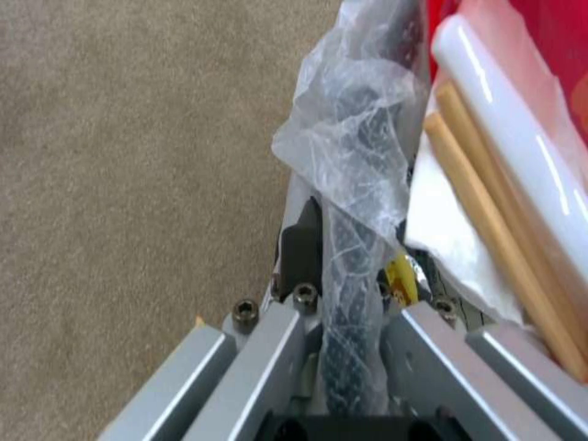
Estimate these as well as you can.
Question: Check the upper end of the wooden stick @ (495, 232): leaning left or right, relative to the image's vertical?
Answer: left

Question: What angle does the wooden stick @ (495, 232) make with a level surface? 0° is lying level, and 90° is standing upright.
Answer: 2 degrees

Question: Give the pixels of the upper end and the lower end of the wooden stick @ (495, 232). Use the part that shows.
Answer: (428, 116) and (582, 380)

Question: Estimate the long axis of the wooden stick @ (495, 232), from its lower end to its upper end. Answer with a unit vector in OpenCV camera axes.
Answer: (-0.59, -0.81, 0.07)

